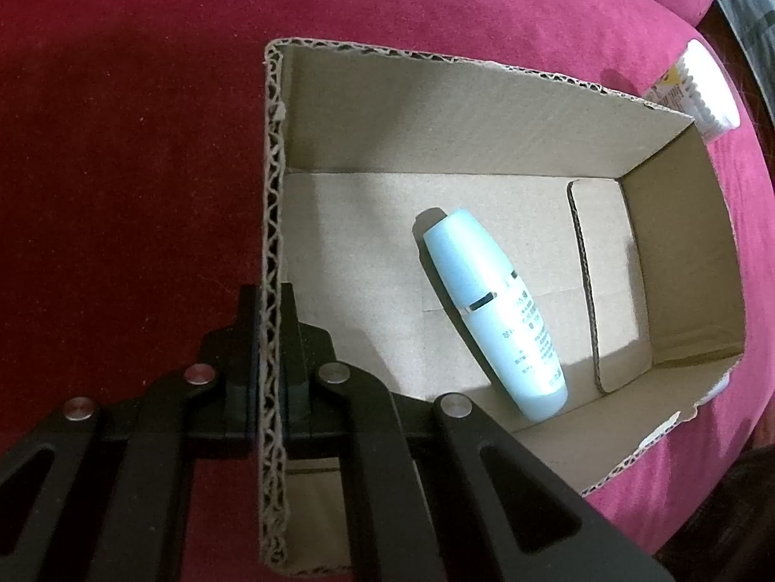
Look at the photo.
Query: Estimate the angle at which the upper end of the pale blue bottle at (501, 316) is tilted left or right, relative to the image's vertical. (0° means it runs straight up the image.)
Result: 28° left
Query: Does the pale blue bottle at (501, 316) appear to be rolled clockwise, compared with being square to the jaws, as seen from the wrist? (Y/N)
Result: N
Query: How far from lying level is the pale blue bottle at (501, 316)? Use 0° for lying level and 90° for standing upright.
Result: 1°
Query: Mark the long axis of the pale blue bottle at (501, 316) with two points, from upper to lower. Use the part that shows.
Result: (443, 218) and (550, 417)
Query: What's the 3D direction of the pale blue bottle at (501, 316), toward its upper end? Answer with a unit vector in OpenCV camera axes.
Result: x=-0.52, y=-0.86, z=-0.01
